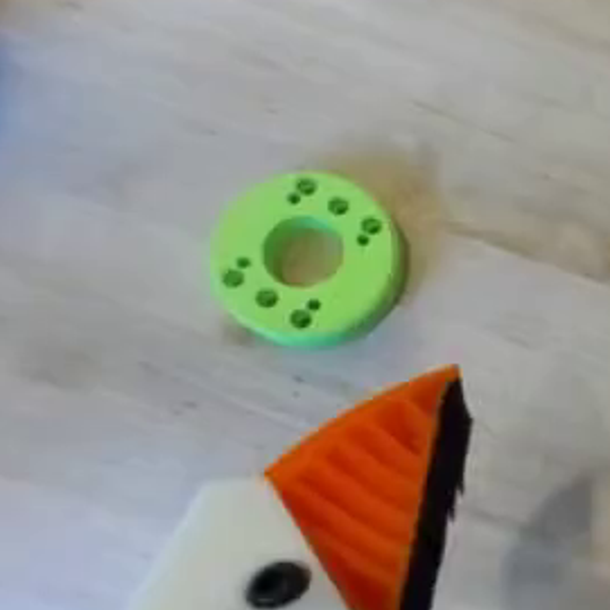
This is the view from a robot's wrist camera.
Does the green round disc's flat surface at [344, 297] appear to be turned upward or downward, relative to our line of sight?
up
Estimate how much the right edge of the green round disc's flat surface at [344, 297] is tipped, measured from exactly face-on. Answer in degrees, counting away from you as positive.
-15
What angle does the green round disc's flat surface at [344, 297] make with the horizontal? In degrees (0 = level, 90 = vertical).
1°
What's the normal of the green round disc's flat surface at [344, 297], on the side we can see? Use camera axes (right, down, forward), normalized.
x=-0.28, y=-0.32, z=-0.91
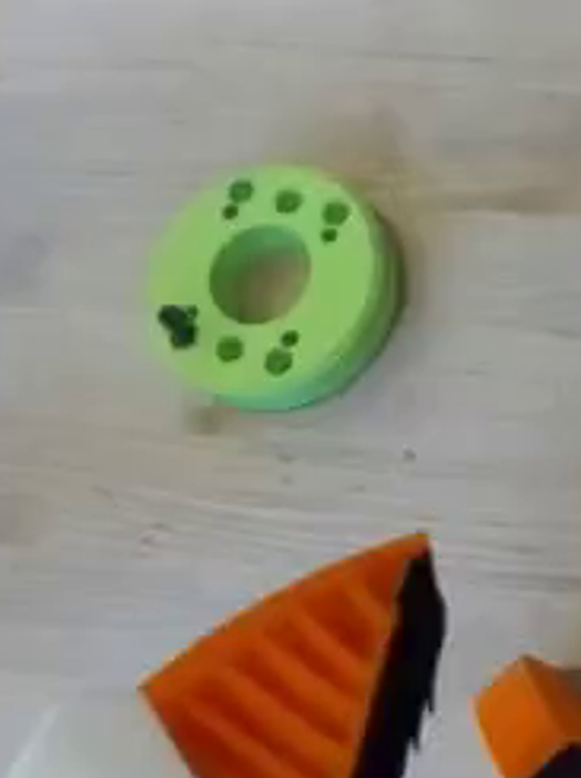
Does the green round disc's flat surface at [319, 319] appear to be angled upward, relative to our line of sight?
yep
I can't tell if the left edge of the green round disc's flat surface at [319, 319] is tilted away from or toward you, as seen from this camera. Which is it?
away
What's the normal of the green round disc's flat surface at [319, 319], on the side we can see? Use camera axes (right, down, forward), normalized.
x=-0.44, y=-0.34, z=-0.83
